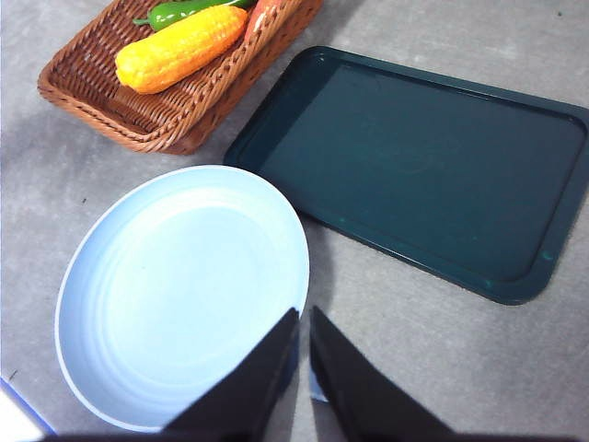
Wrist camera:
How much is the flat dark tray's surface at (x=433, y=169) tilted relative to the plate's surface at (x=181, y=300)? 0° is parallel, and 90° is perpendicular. 0 degrees
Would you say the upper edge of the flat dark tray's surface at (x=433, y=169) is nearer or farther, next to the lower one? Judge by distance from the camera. Farther
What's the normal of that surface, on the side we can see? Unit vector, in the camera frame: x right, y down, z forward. x=-0.26, y=-0.44, z=-0.86
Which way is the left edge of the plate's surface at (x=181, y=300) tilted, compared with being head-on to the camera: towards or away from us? Away
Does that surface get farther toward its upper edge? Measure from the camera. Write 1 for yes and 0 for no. 1
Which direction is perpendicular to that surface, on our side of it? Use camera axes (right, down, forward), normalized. x=-0.26, y=-0.44, z=-0.86
